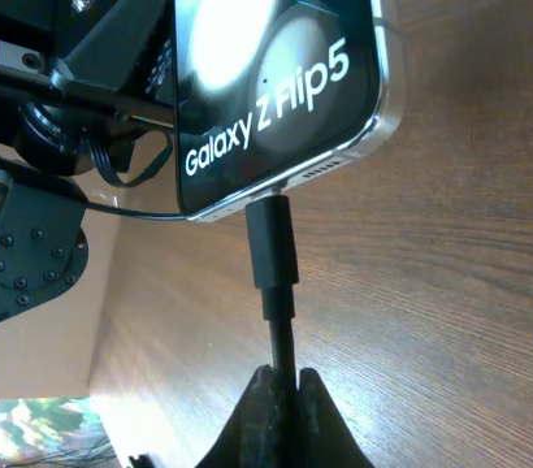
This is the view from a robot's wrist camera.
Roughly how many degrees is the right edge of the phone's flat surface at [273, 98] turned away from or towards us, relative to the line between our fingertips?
46 deg towards
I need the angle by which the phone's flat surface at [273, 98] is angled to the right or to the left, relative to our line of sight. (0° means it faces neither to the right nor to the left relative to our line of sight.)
51 deg left
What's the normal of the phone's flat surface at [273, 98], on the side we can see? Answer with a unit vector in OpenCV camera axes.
[-0.77, -0.02, -0.64]
